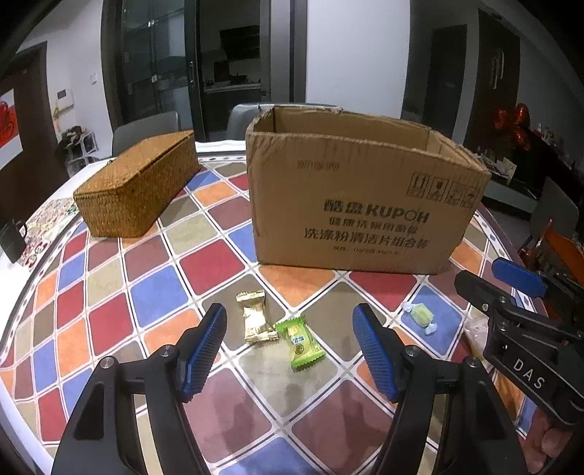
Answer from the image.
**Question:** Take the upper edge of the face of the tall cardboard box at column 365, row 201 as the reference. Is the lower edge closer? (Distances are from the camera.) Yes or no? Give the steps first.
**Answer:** Normal (right, down, forward): x=-0.09, y=0.68, z=-0.73
Result: no

